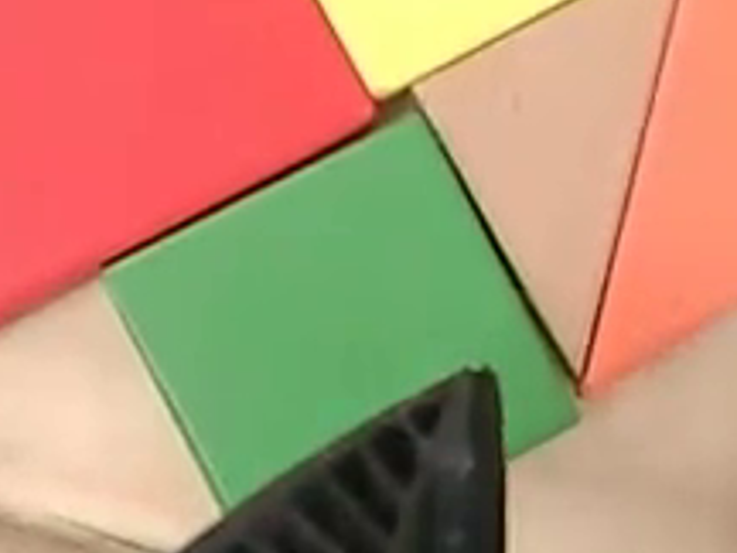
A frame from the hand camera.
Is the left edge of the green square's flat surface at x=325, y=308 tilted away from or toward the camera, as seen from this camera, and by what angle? 2 degrees away
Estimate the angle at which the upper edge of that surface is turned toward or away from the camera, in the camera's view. 4 degrees away
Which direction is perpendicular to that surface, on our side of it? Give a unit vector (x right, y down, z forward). [-0.01, -0.09, -1.00]
